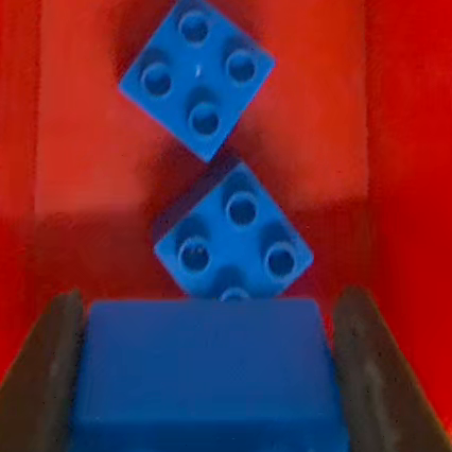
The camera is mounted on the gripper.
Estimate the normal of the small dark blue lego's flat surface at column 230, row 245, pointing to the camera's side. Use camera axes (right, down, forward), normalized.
[0.12, 0.27, -0.96]
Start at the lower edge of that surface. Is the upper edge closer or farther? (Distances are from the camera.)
Closer.
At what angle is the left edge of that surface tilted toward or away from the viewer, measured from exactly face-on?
Toward by 7 degrees.
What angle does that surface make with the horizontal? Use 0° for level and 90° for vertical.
2 degrees.
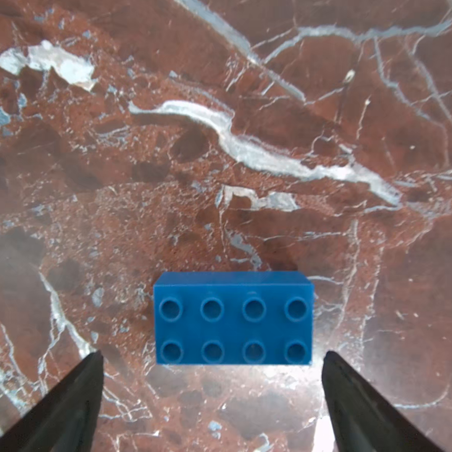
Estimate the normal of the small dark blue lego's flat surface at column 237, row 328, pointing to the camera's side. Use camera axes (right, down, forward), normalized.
[0.02, 0.05, -1.00]
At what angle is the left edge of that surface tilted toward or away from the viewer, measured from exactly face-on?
Toward by 3 degrees.
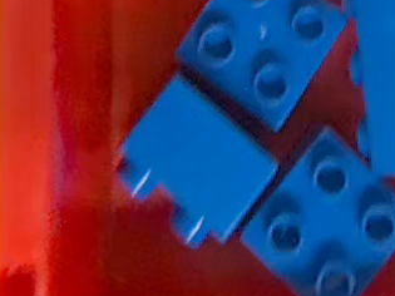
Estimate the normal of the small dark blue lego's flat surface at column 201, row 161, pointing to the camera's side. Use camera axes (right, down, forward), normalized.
[0.03, 0.16, -0.99]
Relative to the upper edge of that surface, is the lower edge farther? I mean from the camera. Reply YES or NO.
YES
